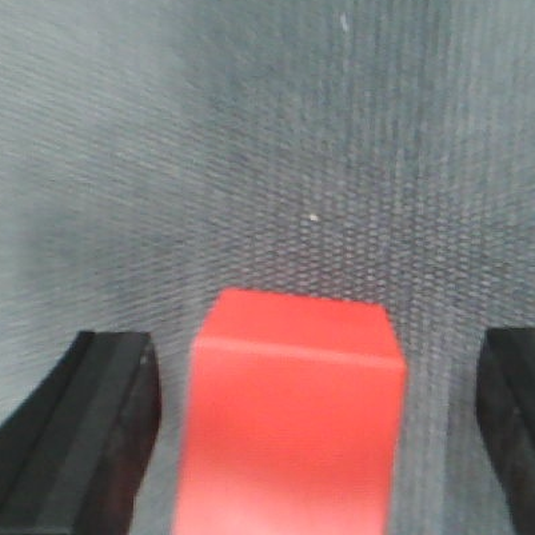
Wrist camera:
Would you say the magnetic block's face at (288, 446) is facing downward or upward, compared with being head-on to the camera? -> down
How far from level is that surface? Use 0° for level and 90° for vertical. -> 4°
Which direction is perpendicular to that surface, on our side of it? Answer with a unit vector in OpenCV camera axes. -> [-0.09, 0.17, -0.98]
